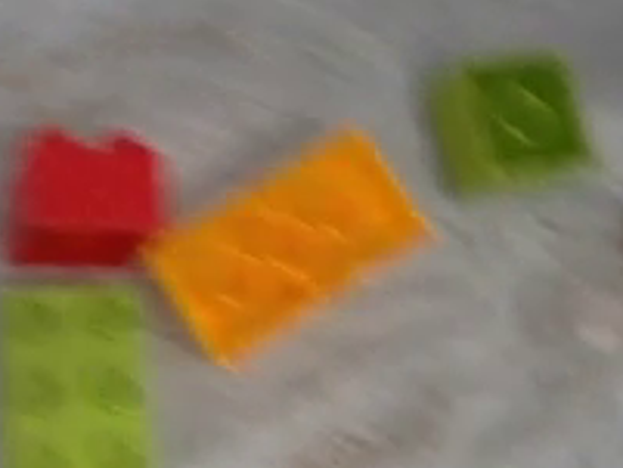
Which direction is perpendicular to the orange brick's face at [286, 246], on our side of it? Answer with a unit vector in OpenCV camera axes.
[0.42, -0.22, -0.88]
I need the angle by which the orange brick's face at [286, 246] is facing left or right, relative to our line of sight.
24 degrees right.
